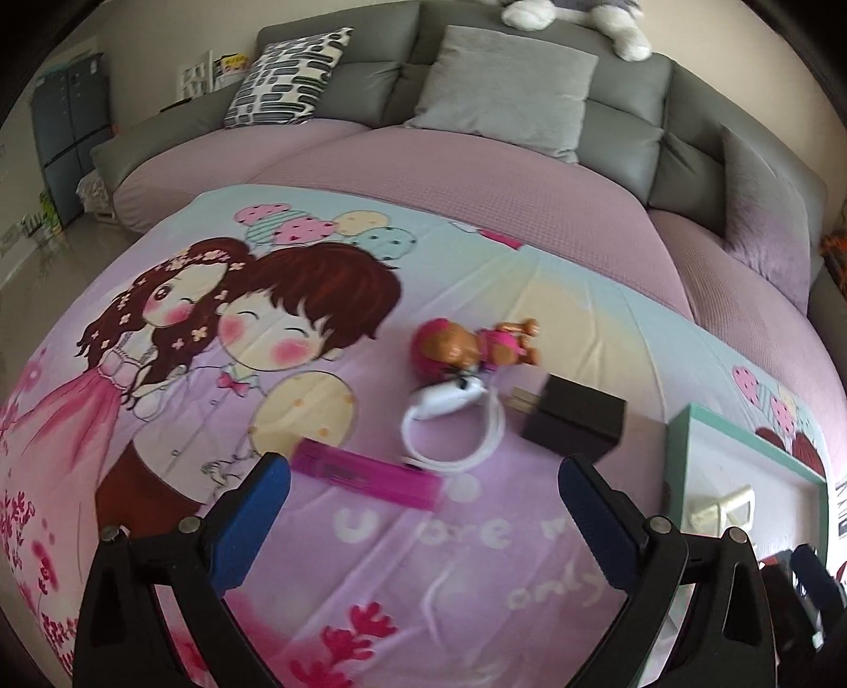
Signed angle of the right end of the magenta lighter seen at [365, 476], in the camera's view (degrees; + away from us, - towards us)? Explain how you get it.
Ends: right [439, 497]; left [293, 450]
Axis, left to right (right, down, forward): x=0.96, y=0.26, z=-0.07
Result: -8
